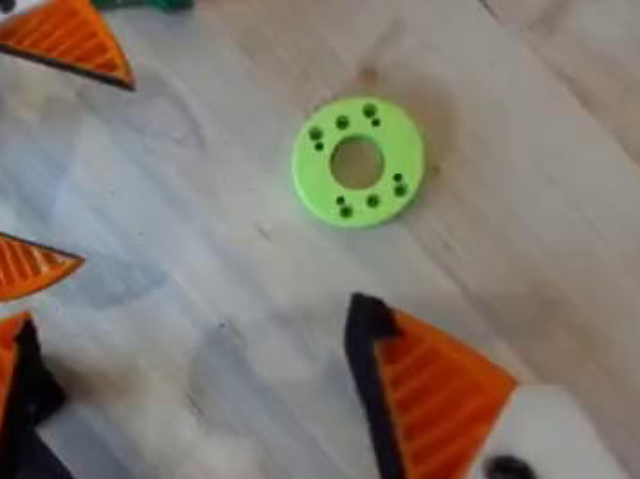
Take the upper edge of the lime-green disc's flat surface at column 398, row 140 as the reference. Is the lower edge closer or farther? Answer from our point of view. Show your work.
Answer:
Normal (right, down, forward): (0.02, -0.11, -0.99)
Result: closer
